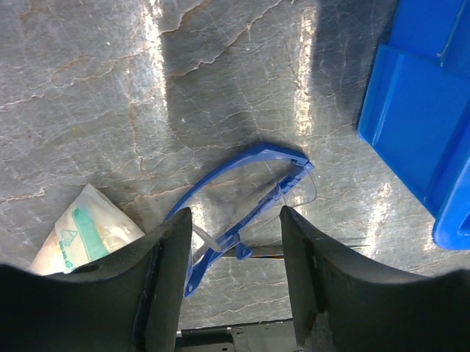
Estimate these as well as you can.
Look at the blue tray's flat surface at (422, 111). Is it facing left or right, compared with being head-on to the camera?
left

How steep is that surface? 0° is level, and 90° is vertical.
88°

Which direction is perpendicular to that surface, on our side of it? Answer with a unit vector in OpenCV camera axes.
x=-1.00, y=0.03, z=-0.02

